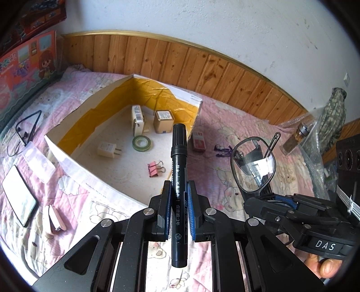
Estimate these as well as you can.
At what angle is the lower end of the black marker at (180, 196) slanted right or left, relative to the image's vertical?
0 deg
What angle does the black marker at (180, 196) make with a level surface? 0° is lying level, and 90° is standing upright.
16 deg
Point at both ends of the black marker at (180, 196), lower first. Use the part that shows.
(179, 267) and (180, 123)
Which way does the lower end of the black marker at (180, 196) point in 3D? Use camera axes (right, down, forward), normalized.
(0.00, 0.91, -0.41)
